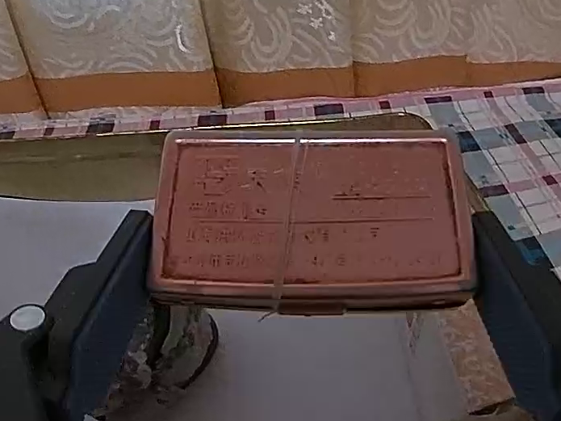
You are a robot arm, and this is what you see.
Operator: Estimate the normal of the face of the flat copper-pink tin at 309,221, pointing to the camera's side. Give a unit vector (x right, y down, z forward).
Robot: [-0.12, -0.42, -0.90]
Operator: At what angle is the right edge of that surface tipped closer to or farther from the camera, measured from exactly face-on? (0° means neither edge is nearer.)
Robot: Closer to the camera by 4 degrees
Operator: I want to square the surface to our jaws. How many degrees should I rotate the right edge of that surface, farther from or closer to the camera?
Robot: Turn it farther from the camera by 4 degrees
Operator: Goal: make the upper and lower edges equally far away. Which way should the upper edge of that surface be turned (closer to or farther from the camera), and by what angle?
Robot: Turn it closer to the camera by 24 degrees
